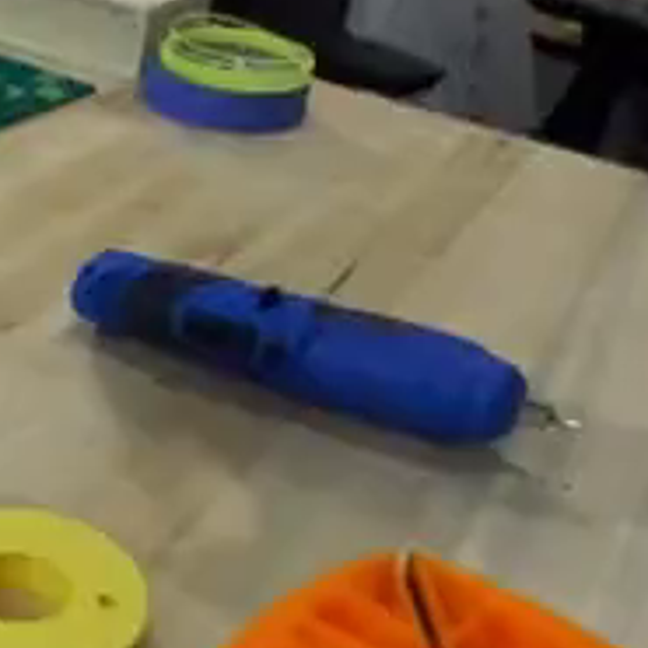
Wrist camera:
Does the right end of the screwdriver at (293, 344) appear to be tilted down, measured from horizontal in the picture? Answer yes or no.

Yes

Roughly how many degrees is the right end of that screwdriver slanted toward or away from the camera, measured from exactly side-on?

13° toward

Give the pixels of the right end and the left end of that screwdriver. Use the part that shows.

(518, 418) and (77, 273)

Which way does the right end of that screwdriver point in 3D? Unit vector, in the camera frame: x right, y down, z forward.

x=0.93, y=0.31, z=-0.19

